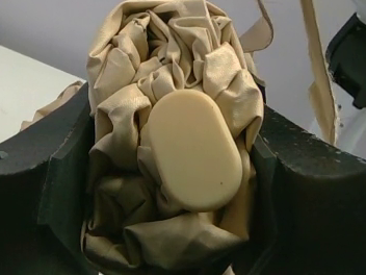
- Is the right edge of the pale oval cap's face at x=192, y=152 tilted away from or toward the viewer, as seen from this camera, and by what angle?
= Away from the viewer by 7°
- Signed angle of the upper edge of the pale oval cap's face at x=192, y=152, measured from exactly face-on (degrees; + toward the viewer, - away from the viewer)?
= -8
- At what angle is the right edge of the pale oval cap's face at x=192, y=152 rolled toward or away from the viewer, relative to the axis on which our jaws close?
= Away from the viewer by 4°
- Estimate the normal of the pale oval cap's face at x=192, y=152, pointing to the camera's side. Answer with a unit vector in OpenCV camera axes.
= [0.09, -0.17, -0.98]
